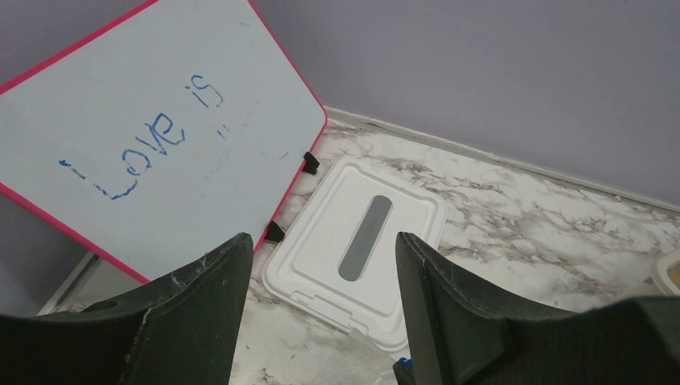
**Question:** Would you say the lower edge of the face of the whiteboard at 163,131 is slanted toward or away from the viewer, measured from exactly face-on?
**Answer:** toward the viewer

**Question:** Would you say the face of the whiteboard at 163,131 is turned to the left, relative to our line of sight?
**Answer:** no

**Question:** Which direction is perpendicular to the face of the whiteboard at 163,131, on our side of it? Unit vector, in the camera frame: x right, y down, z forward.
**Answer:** x=0.80, y=-0.15, z=-0.59

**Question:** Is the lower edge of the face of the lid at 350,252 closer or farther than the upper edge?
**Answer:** closer

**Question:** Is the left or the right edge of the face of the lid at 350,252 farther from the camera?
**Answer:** the right edge

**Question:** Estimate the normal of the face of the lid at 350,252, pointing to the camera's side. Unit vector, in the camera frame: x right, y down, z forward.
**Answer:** x=0.17, y=-0.63, z=-0.76

